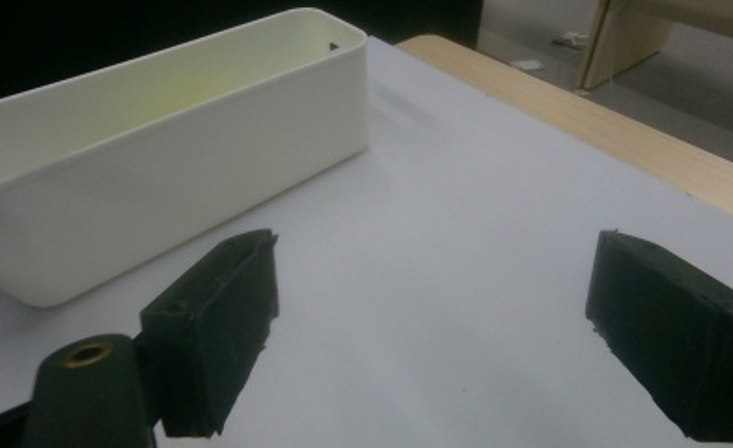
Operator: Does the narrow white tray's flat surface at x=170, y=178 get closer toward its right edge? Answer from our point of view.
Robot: no
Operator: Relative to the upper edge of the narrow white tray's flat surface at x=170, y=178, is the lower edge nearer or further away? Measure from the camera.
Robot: further away
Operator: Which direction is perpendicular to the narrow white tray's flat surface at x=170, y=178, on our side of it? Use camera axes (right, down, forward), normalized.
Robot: [0.60, 0.57, -0.56]
